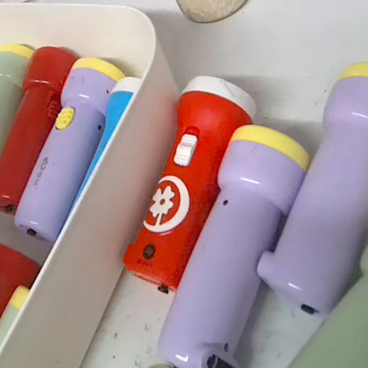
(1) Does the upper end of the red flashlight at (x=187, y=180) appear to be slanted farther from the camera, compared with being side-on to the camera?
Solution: yes
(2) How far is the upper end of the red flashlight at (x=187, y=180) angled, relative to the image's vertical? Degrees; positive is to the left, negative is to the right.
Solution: -19
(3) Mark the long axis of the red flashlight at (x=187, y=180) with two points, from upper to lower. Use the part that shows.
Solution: (x=221, y=79) and (x=151, y=285)
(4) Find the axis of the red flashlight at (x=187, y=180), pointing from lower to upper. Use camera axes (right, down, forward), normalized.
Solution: x=0.34, y=-0.91, z=0.24
